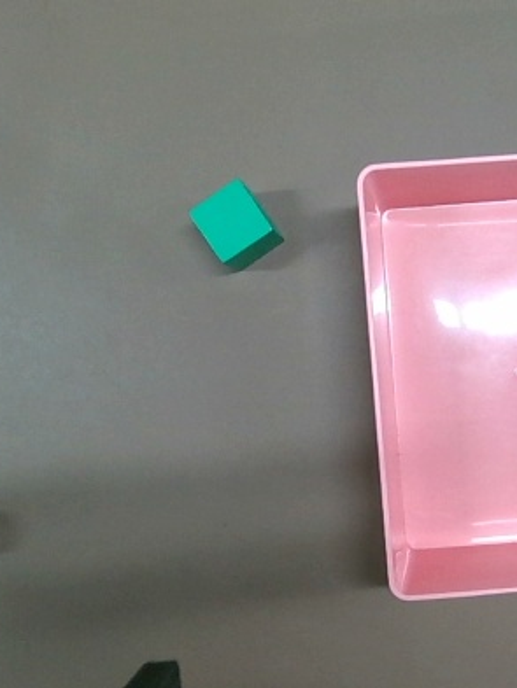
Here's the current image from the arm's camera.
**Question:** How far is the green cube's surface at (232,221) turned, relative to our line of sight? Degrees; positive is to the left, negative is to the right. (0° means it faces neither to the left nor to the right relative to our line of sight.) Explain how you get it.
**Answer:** Normal (right, down, forward): [-0.25, -0.04, -0.97]
Result: 17

